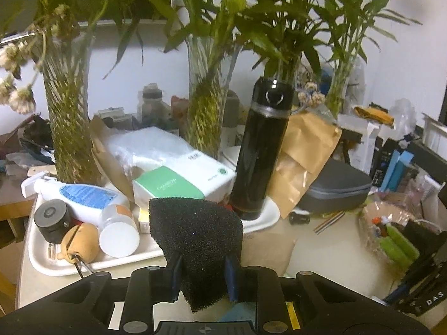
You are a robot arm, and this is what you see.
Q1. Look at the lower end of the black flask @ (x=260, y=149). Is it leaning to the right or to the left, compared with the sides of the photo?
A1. left

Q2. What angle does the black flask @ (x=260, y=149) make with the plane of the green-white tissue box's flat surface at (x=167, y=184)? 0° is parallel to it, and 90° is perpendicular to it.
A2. 80 degrees

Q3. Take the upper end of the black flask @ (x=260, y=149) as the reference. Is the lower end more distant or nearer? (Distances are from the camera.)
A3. more distant

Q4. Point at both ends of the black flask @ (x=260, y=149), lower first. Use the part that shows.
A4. (x=240, y=219) and (x=276, y=78)

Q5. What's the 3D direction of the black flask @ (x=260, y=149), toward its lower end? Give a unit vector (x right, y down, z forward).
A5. (-0.17, 0.88, 0.45)

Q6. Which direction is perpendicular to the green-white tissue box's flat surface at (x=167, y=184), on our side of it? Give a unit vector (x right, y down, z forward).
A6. (0.18, -0.79, -0.59)

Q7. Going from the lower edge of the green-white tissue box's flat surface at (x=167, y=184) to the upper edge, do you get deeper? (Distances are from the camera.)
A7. yes

